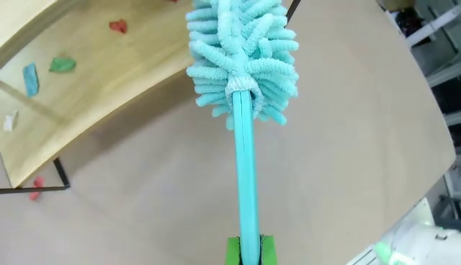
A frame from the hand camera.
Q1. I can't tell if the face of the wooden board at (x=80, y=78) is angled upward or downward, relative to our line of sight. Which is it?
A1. Up.

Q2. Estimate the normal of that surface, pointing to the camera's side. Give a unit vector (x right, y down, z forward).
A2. [0.10, -0.18, -0.98]

